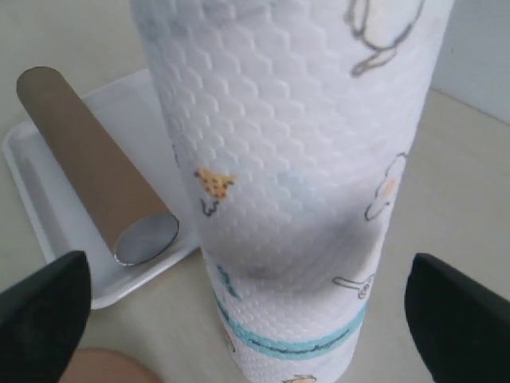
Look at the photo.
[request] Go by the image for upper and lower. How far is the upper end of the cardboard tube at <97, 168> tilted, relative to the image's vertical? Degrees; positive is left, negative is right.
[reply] 32
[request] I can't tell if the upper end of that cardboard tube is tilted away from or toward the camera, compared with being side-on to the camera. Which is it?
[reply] away
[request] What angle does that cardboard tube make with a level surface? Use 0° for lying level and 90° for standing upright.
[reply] 3 degrees
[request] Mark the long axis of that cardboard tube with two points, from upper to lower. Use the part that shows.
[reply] <33, 67> and <153, 257>
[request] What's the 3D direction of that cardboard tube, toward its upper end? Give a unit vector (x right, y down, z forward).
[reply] x=-0.58, y=-0.60, z=0.55
